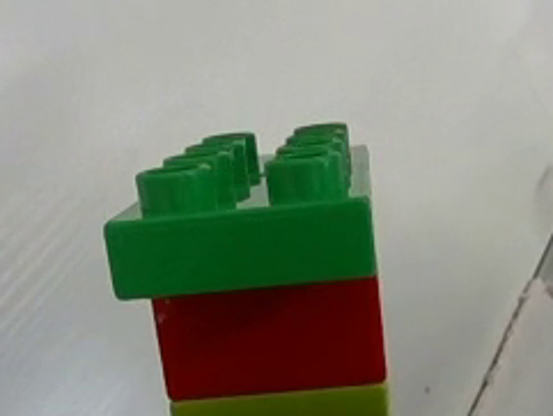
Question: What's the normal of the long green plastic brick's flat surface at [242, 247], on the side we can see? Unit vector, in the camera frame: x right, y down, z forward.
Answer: x=-0.04, y=0.37, z=-0.93

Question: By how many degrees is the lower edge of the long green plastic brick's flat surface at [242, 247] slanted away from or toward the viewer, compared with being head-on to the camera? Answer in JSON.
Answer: {"direction": "away", "degrees": 24}

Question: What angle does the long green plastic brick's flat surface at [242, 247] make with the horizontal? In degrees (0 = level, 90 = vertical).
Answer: 59°.

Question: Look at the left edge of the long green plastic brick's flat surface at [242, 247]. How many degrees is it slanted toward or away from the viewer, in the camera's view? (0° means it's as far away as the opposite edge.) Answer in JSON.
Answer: {"direction": "away", "degrees": 5}

